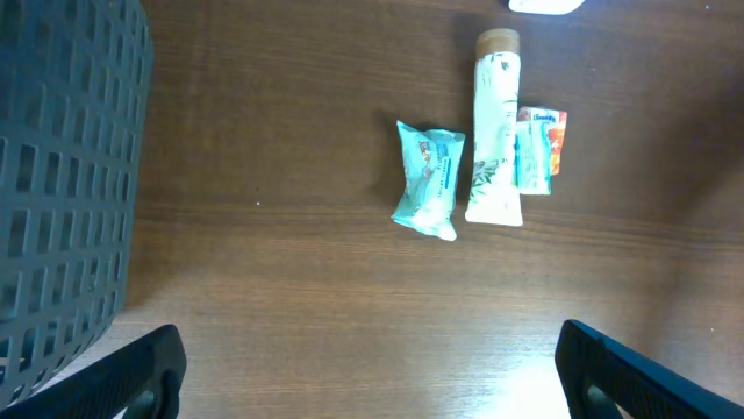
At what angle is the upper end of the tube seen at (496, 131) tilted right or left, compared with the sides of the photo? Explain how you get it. Ends: upper (499, 29); lower (493, 224)
Result: 2 deg right
